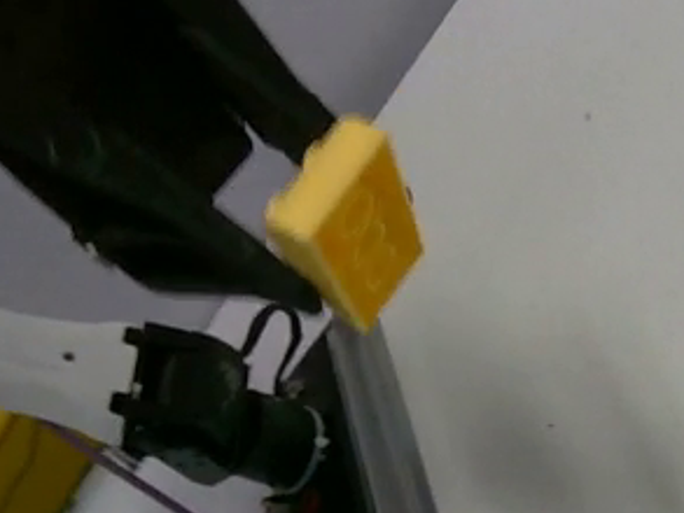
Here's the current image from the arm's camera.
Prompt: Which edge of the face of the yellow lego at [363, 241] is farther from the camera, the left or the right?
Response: the right edge

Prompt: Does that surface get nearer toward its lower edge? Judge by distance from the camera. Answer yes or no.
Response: no

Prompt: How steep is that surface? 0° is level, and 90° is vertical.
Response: 61°

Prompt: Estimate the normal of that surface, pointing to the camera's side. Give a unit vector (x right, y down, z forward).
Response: x=0.67, y=0.44, z=-0.60

